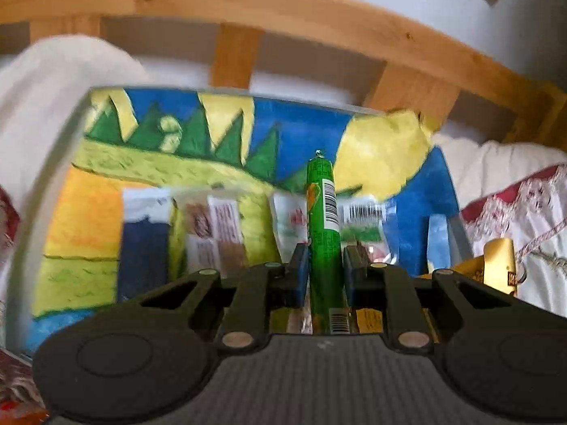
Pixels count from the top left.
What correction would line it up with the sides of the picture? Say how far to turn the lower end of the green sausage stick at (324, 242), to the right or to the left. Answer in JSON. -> {"turn": "left", "degrees": 3}
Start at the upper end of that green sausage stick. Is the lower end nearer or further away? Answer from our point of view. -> nearer
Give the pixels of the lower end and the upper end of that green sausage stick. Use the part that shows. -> (329, 333) and (319, 150)
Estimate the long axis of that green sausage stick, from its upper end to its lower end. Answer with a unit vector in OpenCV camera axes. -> x=-0.03, y=0.84, z=-0.55
